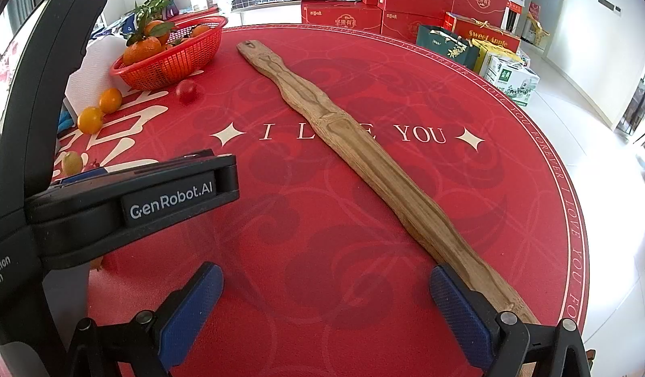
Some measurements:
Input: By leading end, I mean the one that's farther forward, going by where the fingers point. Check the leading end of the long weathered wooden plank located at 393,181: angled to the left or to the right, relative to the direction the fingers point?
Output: To the left
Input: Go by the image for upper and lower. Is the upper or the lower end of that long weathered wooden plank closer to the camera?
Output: The lower end
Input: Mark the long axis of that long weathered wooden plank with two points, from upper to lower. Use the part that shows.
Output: 237,44 and 526,335
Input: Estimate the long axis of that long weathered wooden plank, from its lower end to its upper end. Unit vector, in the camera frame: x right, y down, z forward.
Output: (-0.54, -0.67, 0.52)
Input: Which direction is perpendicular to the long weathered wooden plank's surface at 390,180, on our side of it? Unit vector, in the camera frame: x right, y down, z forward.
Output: (-0.03, -0.60, -0.80)
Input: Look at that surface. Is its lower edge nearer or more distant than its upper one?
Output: Nearer
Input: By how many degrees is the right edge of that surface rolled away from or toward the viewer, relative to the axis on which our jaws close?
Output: 2° toward the viewer
